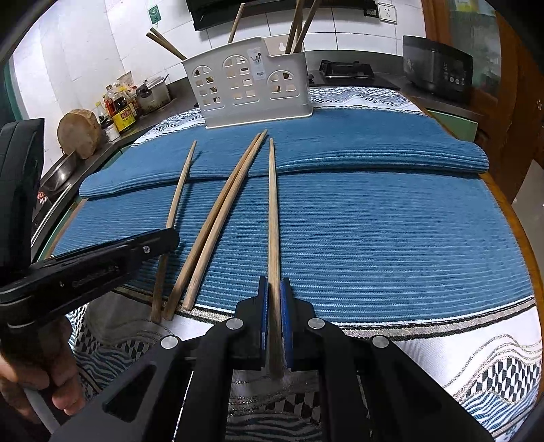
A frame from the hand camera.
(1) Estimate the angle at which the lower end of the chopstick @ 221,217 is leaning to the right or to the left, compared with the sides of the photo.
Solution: 24° to the left.
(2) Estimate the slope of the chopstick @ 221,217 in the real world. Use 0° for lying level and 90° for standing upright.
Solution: 4°.
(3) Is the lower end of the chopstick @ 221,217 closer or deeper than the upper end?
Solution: Closer.
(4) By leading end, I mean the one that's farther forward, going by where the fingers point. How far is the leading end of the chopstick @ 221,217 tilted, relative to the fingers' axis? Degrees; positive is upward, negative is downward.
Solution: 41
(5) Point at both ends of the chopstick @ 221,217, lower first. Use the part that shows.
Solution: 185,309 and 265,129
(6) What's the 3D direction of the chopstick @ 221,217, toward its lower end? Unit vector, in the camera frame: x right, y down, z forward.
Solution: [-0.21, 0.78, -0.59]
